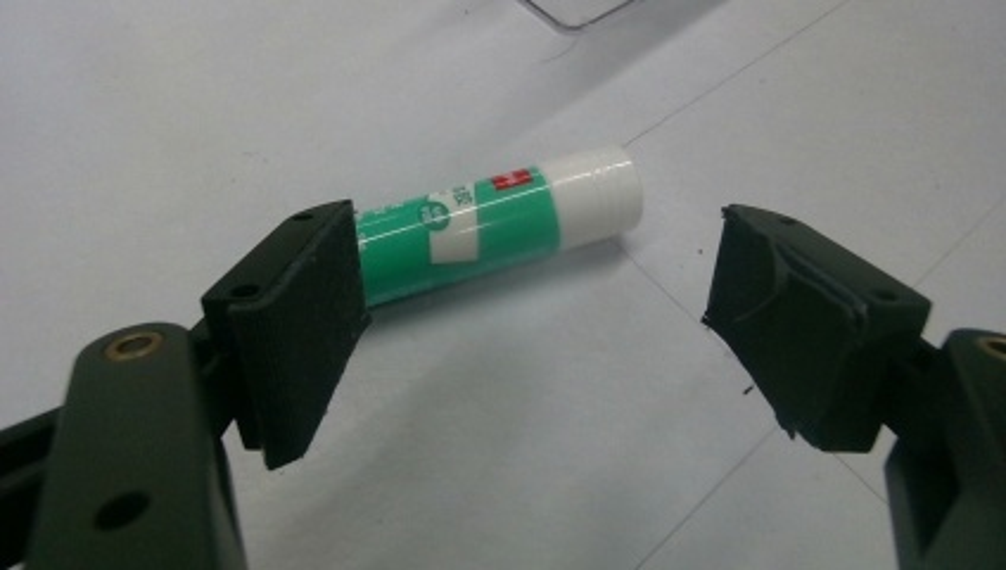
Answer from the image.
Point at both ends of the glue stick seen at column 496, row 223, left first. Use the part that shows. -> column 355, row 266 and column 638, row 179
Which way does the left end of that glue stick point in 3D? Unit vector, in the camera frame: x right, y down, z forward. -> (-0.93, 0.31, -0.18)
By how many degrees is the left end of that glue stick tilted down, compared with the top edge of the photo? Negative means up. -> 17
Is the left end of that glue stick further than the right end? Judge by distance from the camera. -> Nope
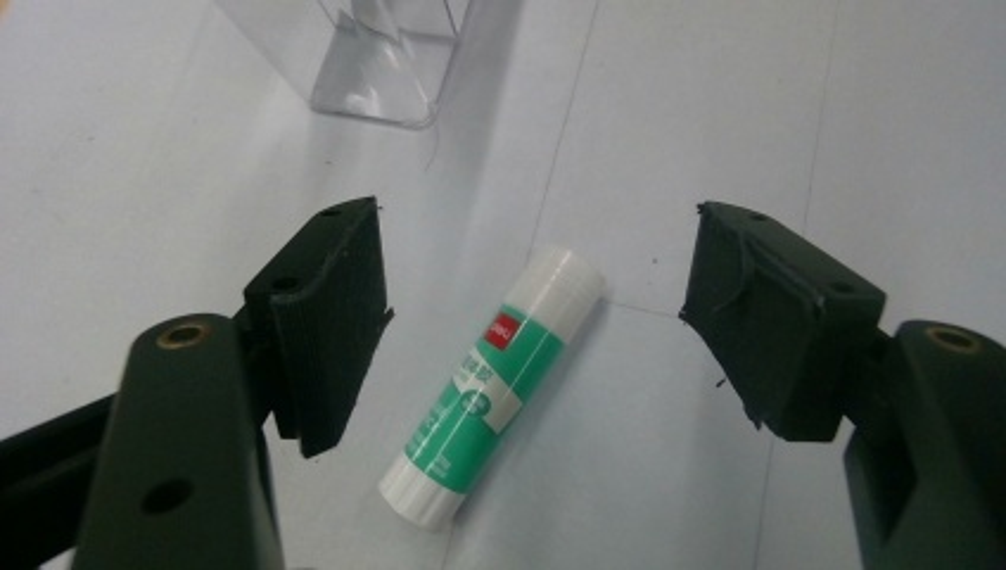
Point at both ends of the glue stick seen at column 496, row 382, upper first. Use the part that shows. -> column 581, row 257 and column 403, row 518
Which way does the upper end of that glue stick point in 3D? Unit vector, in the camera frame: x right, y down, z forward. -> (0.57, -0.81, 0.13)
